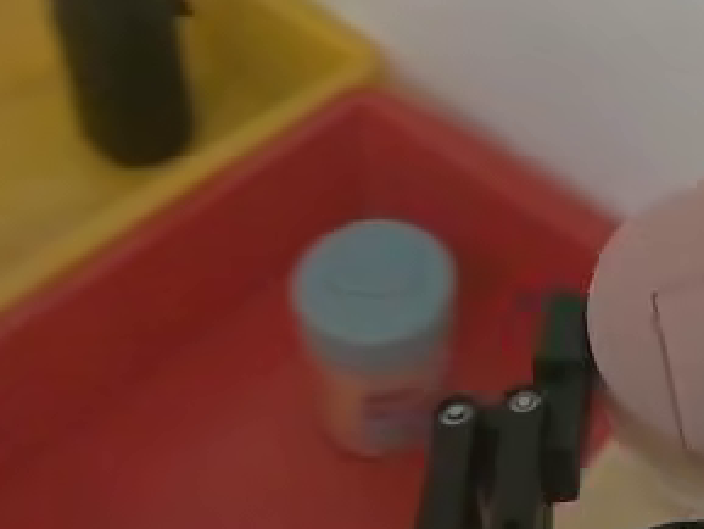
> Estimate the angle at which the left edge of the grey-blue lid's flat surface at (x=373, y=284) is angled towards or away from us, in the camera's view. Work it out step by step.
Normal (right, down, forward): [-0.09, -0.55, -0.83]
Result: away from us by 5 deg
